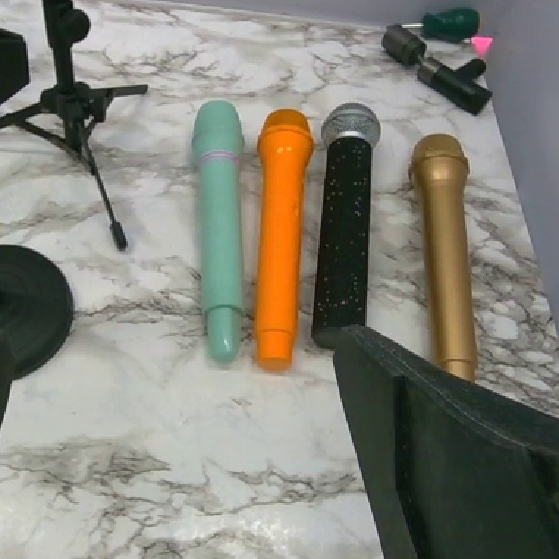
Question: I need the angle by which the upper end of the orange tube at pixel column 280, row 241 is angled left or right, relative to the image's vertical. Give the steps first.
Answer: Ends: upper column 286, row 109; lower column 274, row 370
Result: 2° right

